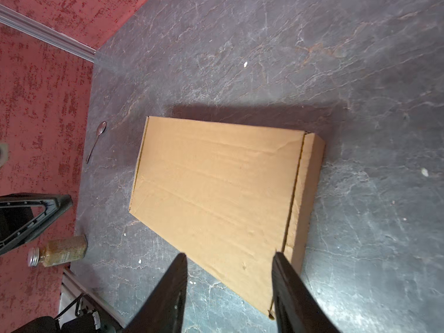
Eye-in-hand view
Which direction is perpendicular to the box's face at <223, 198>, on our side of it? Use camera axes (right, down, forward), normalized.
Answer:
(-0.62, -0.08, -0.78)
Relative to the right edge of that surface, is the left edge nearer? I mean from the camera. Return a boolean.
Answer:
false
